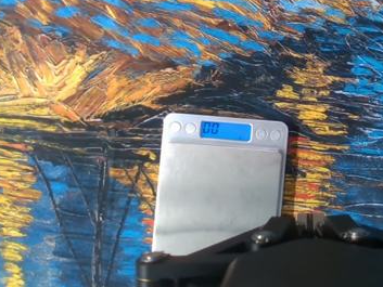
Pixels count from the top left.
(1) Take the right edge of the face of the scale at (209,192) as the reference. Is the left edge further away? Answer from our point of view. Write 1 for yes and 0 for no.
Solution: 1
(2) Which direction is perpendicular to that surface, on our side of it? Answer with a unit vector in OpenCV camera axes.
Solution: [-0.26, 0.05, -0.97]
